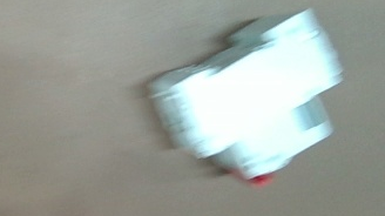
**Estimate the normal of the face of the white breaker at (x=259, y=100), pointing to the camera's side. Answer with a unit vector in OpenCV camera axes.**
[0.42, 0.13, -0.90]

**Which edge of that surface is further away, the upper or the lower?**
lower

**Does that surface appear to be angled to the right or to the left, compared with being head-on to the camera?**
right

